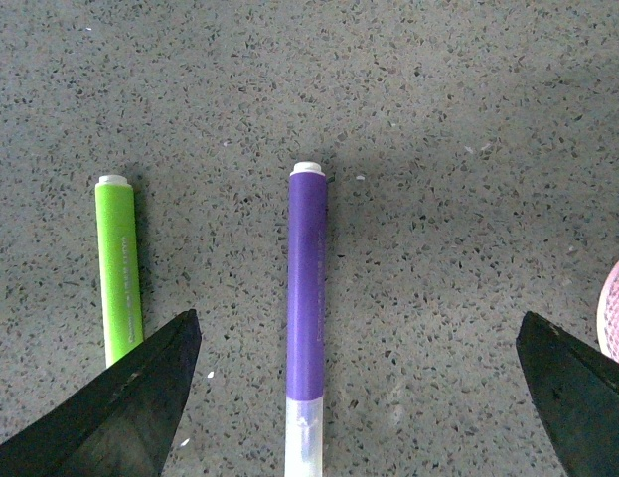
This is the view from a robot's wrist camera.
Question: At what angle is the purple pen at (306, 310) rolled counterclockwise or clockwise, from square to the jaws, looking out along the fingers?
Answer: clockwise by 1 degree

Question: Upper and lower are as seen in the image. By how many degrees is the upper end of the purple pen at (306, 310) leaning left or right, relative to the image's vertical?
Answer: right by 2 degrees

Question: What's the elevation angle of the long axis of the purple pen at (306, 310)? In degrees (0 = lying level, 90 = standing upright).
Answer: 1 degree

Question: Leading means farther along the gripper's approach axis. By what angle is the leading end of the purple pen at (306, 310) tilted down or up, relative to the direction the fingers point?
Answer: up by 55 degrees

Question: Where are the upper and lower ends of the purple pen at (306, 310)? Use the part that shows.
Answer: (310, 162) and (301, 476)

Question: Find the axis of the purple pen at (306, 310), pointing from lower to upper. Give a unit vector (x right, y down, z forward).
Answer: (0.03, -0.99, 0.11)

